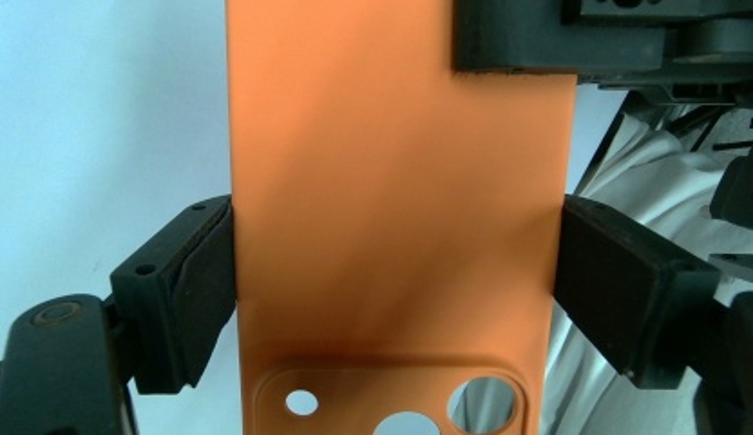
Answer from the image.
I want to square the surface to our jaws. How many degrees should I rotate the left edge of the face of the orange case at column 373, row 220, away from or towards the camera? Turn it away from the camera by 1°.
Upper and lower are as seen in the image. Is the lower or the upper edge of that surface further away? Lower.
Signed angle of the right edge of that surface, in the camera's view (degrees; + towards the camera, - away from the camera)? -2
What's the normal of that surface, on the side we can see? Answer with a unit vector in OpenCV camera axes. x=0.04, y=0.16, z=-0.99
